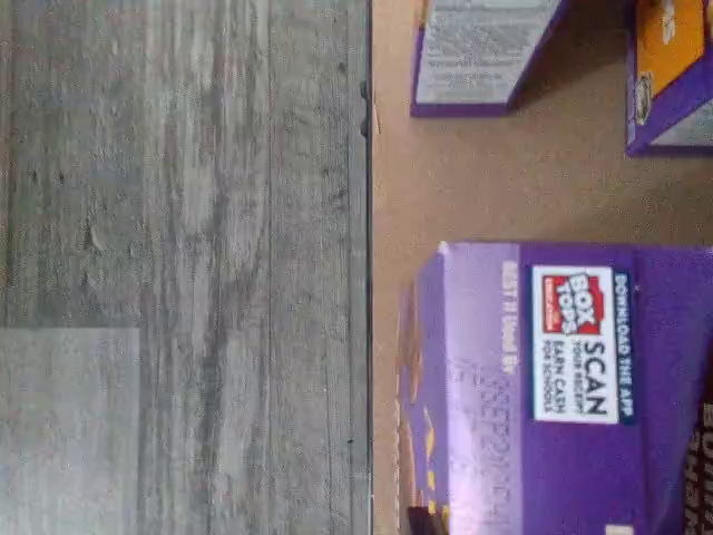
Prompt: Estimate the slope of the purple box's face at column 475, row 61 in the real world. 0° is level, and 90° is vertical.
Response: 90°

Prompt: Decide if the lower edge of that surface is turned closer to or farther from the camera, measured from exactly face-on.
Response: farther from the camera

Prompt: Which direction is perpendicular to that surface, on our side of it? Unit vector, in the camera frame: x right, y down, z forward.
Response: [-0.01, 1.00, -0.09]

